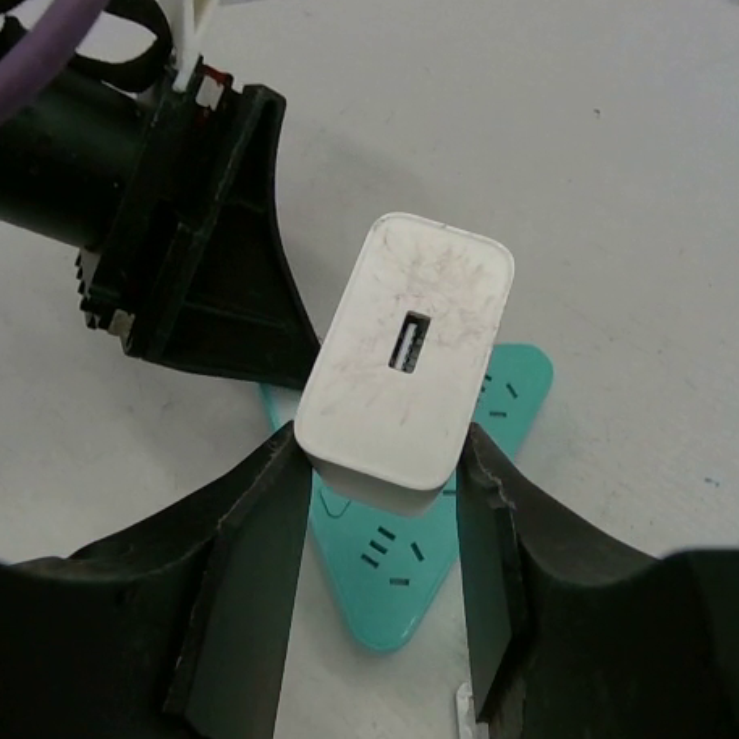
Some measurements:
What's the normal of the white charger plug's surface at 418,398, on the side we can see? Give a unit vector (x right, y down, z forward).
[-0.03, -0.29, -0.96]
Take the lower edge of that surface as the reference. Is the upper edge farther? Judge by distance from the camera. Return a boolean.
true
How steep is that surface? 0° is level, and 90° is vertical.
14 degrees
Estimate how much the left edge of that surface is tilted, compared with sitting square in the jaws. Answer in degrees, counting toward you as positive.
2
